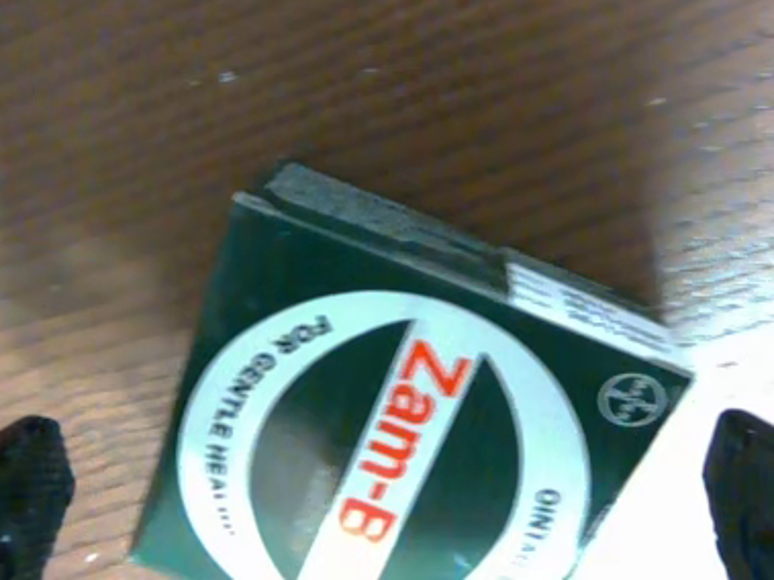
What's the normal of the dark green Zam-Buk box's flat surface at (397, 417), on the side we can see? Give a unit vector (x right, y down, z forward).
(-0.06, 0.31, -0.95)

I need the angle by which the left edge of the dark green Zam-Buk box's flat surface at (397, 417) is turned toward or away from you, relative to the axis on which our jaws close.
5 degrees away

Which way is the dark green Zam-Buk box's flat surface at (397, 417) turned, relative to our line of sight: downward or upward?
Down

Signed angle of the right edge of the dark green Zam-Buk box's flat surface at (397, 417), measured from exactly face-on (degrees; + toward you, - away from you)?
3

